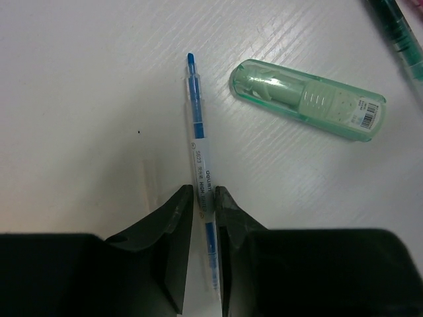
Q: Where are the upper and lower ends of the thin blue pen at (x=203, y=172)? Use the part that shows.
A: (x=189, y=53) and (x=217, y=294)
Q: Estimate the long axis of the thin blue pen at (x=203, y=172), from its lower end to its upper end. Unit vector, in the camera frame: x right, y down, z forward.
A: (-0.11, -0.98, -0.18)
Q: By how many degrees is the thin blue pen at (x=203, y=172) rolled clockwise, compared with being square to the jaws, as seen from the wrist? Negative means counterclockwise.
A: -7
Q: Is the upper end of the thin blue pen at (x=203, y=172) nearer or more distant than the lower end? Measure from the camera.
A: Nearer.
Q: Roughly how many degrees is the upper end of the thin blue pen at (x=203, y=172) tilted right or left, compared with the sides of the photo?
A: 7 degrees left.
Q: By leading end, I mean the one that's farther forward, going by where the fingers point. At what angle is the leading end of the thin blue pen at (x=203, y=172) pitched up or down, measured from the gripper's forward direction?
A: 50 degrees up.
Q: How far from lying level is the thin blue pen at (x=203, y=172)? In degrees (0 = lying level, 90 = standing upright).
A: 0 degrees.
